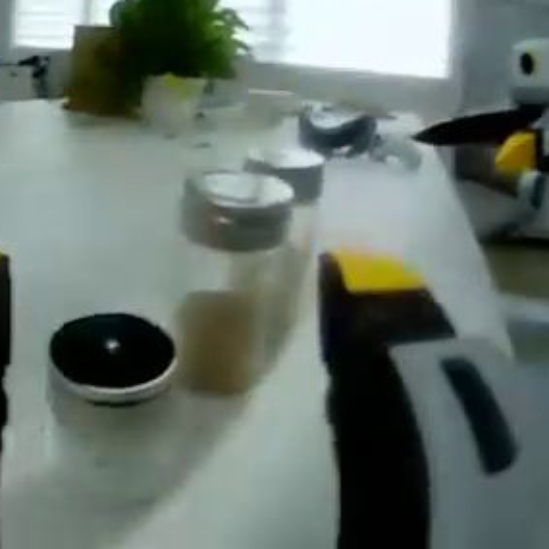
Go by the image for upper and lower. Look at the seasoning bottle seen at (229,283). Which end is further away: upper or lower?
the lower end
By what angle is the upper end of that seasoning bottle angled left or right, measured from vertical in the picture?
right by 4°
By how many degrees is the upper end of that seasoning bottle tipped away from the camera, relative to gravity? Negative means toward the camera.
-2
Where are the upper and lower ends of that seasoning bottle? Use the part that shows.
(235,172) and (219,393)
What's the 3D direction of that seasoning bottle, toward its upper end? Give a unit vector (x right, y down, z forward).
[0.08, -0.85, -0.53]
